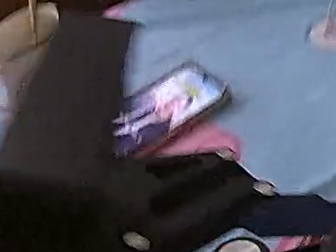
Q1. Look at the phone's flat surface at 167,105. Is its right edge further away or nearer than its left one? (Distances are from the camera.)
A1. nearer

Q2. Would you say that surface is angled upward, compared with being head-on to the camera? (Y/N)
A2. Y

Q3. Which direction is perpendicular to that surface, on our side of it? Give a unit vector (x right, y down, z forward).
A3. (-0.33, -0.73, -0.61)

